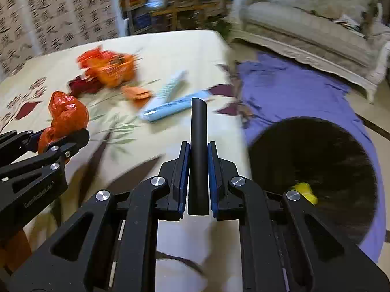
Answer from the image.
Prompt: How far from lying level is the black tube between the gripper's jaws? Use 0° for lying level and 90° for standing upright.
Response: 9°.

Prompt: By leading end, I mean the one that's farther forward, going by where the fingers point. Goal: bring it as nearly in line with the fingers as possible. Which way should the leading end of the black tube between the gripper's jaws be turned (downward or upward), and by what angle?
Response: Turn it 37° down.

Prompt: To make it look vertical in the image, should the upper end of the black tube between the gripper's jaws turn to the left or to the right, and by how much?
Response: Turn it 1° left.

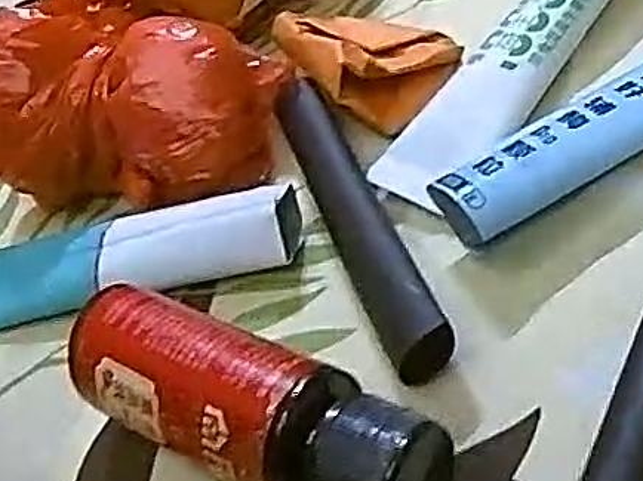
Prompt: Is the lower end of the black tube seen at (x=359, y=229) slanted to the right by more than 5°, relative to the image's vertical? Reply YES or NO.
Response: YES

